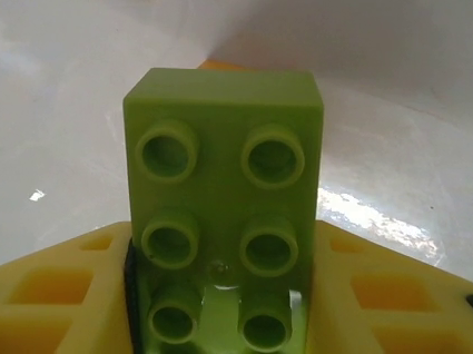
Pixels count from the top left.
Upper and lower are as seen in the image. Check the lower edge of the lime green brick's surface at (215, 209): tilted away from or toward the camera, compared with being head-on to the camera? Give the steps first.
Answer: Normal (right, down, forward): (-0.05, 0.42, -0.91)
Result: Away
